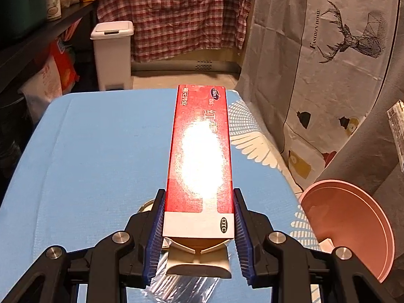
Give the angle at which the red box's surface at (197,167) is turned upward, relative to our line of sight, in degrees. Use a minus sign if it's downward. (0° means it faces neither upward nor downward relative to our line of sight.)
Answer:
28
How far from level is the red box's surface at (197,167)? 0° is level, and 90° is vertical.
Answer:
15°
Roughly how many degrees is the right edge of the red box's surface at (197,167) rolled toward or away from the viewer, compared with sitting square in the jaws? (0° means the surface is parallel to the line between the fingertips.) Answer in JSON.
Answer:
{"direction": "away", "degrees": 2}
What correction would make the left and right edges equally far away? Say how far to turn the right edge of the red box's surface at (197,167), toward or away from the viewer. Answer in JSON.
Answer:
{"turn": "toward", "degrees": 2}
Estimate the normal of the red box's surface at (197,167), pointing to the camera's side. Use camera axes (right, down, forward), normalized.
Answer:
x=0.05, y=-0.53, z=-0.85
